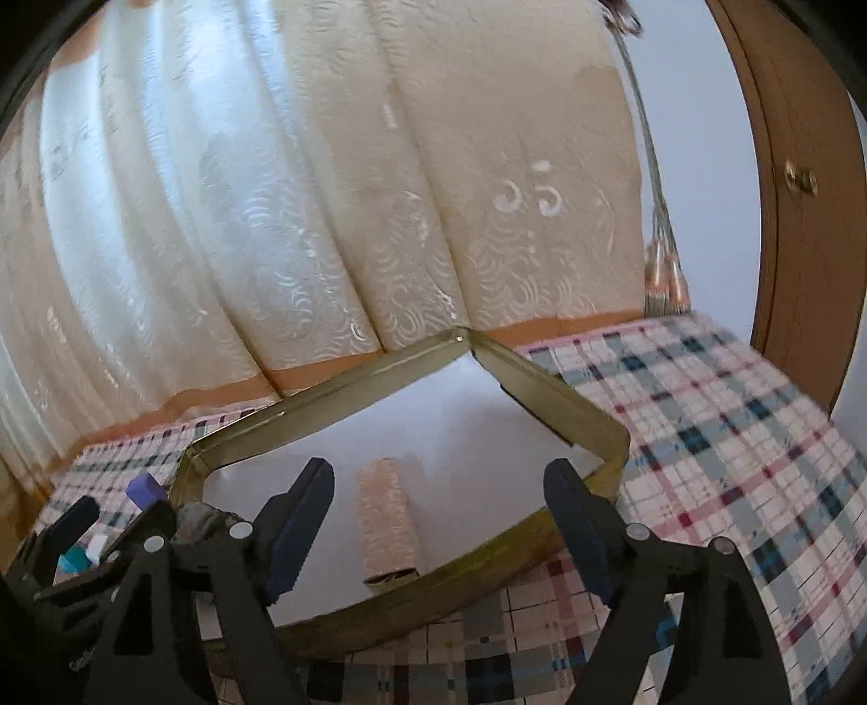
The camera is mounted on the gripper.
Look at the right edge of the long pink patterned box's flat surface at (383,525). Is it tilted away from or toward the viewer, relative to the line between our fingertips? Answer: toward
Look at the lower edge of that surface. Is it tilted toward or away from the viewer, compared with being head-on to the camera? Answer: toward
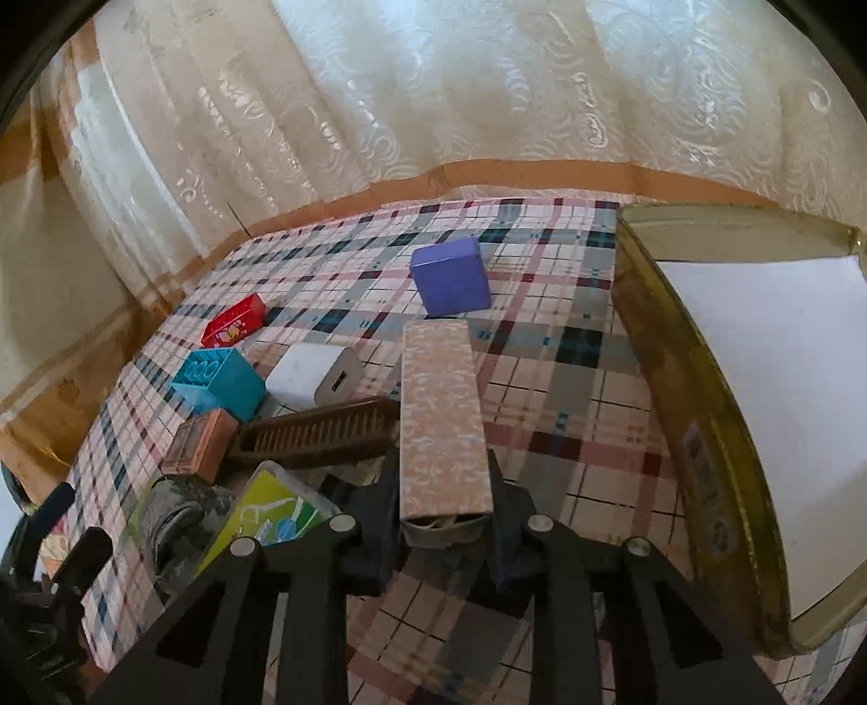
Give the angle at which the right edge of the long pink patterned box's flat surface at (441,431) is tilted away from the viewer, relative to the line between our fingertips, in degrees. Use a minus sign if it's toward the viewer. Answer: -6
